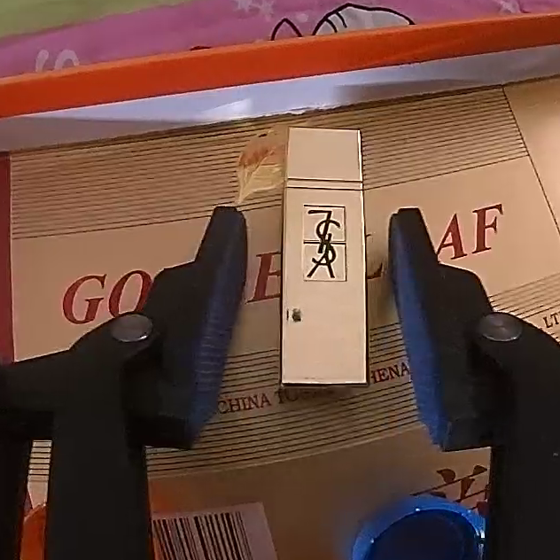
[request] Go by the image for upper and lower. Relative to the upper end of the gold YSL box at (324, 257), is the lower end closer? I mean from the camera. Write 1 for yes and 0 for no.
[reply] 1
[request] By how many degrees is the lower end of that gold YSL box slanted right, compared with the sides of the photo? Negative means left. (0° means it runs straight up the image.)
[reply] 1
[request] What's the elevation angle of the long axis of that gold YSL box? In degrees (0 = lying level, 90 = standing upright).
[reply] 1°
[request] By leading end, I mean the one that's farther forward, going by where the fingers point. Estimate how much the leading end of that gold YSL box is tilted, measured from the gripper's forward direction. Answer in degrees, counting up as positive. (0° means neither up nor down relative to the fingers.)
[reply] 43
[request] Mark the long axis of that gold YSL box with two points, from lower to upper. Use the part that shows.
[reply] (327, 385) and (321, 127)
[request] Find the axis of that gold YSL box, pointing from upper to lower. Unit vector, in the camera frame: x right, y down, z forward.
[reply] [-0.01, 0.98, -0.19]
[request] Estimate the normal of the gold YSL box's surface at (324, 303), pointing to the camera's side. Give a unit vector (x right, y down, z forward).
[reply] [-0.02, -0.16, -0.99]
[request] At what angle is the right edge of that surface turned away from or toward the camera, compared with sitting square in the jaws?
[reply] 2° away
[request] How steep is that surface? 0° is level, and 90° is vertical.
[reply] 4°
